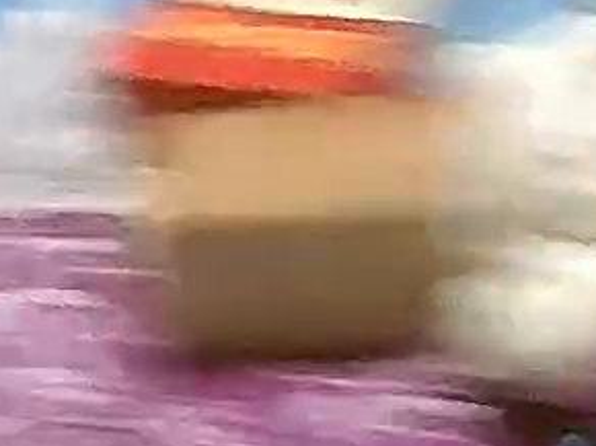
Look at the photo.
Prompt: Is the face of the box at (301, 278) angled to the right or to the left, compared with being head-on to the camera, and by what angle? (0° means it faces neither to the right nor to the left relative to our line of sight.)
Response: left by 9 degrees

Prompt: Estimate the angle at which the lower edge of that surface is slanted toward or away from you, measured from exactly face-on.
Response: away by 35 degrees

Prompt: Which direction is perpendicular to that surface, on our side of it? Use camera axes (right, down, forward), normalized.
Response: [-0.14, 0.53, -0.84]

